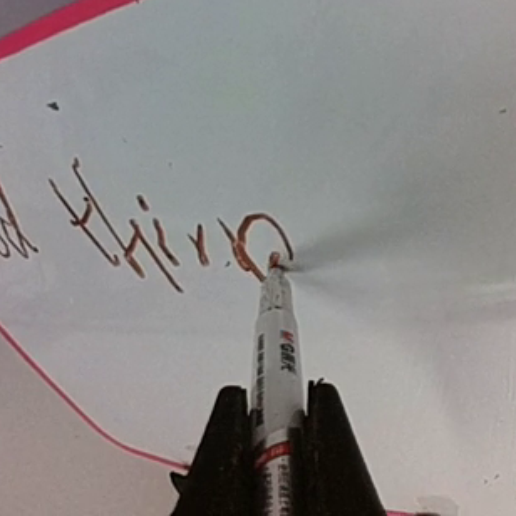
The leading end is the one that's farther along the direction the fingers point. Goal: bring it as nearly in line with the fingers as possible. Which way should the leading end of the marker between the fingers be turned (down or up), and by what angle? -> turn it up by 18°
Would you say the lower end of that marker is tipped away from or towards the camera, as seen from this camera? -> towards the camera
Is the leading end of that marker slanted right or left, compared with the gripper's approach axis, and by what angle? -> right by 1°
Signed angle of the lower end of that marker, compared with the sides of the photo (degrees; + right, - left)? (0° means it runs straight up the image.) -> -2
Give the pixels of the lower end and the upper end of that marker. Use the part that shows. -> (272, 515) and (281, 253)
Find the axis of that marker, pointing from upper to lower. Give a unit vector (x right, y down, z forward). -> x=-0.05, y=0.39, z=-0.92
